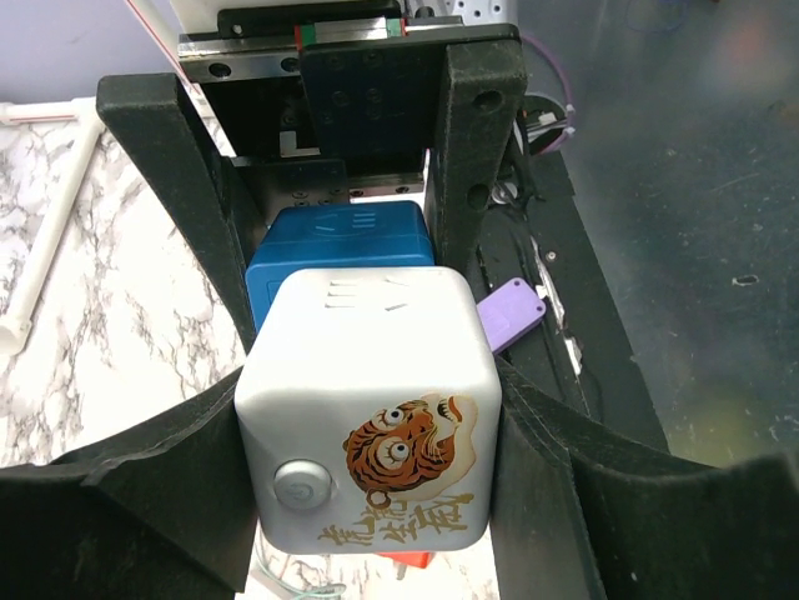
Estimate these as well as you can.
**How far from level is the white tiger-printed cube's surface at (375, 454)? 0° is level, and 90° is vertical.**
42 deg.

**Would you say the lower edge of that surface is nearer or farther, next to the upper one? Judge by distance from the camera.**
Farther.

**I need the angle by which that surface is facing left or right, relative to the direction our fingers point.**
Right by 2 deg.

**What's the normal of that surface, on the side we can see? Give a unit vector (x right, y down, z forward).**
(0.03, 0.34, -0.94)

